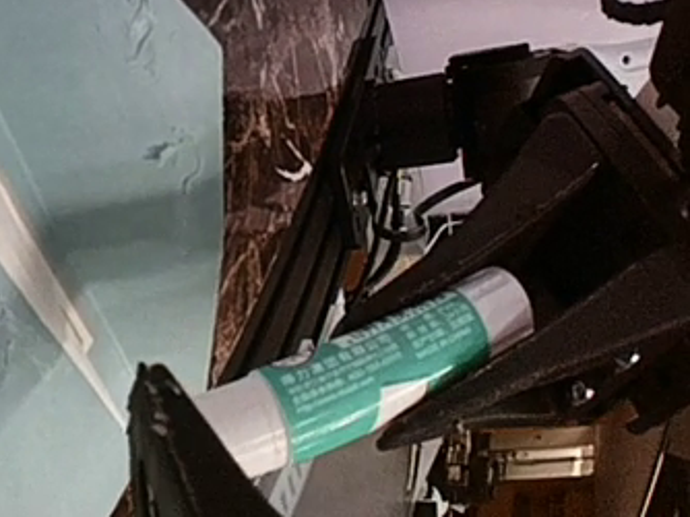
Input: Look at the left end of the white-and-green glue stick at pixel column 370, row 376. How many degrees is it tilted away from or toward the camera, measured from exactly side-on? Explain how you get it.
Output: Ends: left column 208, row 443; right column 526, row 293
Axis, right to left (right, down, forward): x=-0.84, y=0.32, z=-0.43
Result: Toward by 26 degrees.
